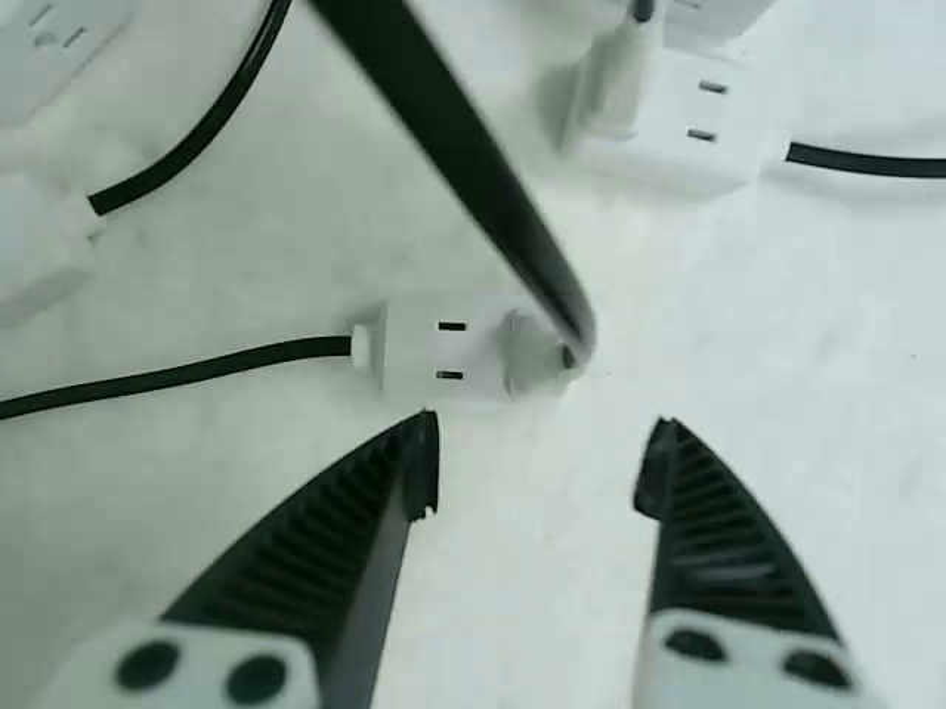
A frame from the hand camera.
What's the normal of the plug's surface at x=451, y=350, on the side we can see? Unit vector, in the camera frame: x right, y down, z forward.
x=-0.13, y=-0.22, z=-0.97
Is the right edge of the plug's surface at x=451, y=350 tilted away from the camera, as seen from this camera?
no
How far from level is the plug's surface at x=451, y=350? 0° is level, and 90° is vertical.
16°
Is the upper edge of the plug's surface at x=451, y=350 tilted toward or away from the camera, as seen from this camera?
away
